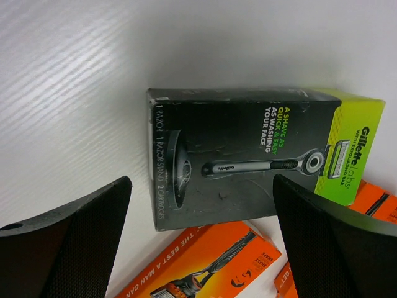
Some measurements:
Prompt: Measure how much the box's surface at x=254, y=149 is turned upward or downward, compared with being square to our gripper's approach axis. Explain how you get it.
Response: Normal (right, down, forward): (0.25, 0.37, -0.90)
Fingers: (0.01, -0.77, 0.64)
Result: 28° up

